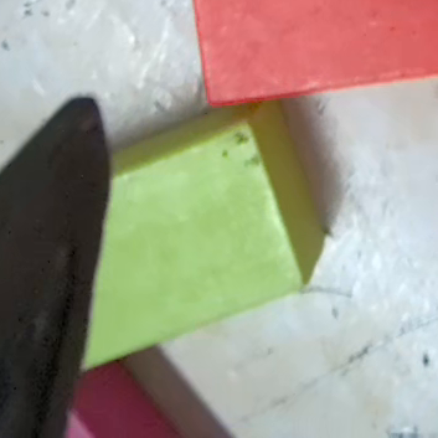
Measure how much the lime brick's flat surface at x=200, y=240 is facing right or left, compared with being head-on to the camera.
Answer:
left by 24°
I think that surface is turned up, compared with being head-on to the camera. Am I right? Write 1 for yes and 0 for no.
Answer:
0
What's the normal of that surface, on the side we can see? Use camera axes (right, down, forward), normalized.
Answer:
(-0.34, 0.46, -0.82)
